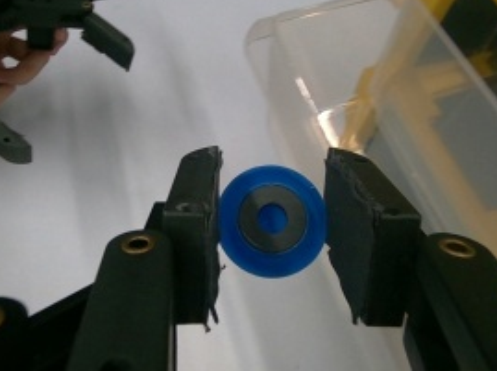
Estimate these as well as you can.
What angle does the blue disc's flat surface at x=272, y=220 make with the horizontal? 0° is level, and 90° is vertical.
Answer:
19°.
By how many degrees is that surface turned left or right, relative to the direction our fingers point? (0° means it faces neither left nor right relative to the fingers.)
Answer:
6° left.
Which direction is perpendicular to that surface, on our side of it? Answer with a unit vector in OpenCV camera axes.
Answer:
(-0.04, -0.10, -0.99)
